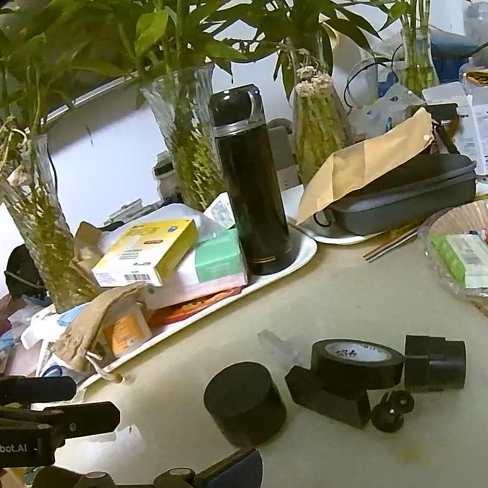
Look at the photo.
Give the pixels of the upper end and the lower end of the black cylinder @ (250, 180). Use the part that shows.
(231, 88) and (273, 273)

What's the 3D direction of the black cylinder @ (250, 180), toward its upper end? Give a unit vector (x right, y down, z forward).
[-0.28, -0.89, -0.36]

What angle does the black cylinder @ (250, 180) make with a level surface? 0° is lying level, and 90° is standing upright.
87 deg

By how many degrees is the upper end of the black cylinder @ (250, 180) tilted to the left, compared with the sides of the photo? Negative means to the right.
13

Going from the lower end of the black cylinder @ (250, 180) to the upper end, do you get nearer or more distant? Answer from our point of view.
Nearer

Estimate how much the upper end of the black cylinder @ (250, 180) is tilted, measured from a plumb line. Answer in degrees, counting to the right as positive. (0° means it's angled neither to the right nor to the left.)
2

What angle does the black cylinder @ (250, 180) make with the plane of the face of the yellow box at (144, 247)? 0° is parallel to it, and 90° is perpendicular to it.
79 deg

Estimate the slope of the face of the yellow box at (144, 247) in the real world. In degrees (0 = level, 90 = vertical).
10 deg

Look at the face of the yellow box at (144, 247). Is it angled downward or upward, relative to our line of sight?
Up

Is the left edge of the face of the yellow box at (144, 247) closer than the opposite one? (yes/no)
No

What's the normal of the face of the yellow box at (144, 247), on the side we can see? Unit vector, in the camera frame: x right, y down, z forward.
[-0.24, -0.82, -0.53]

